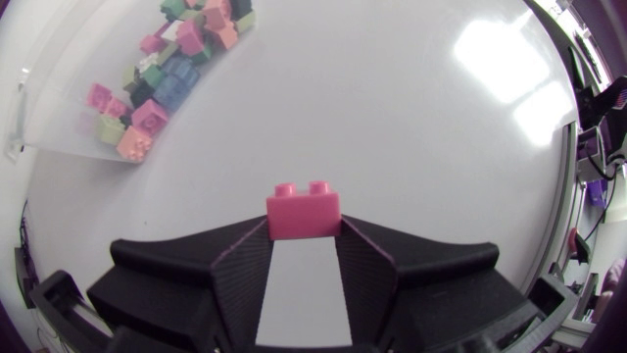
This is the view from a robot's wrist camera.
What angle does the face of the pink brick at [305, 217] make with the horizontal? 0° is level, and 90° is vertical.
10°
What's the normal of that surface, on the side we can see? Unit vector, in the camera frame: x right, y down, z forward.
[0.04, 0.03, -1.00]
